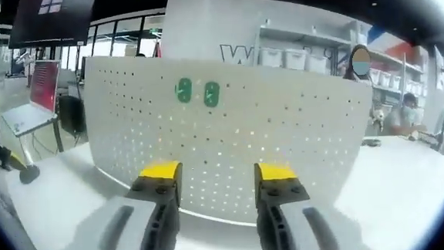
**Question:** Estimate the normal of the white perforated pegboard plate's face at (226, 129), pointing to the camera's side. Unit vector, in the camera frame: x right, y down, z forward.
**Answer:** (-0.19, 0.29, -0.94)

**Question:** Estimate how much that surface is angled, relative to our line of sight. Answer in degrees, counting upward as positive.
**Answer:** -19

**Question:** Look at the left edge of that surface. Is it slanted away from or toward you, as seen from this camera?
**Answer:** away

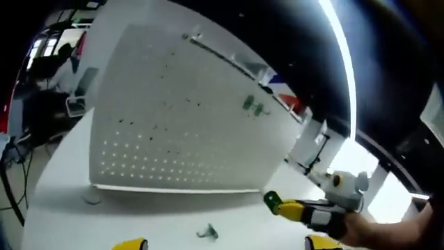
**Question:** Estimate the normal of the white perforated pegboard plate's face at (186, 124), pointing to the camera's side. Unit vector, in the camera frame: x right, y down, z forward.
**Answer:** (0.50, 0.36, -0.79)

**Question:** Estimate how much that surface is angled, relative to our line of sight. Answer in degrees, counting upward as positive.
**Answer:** -21

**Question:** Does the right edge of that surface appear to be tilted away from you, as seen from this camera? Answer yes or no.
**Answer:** yes

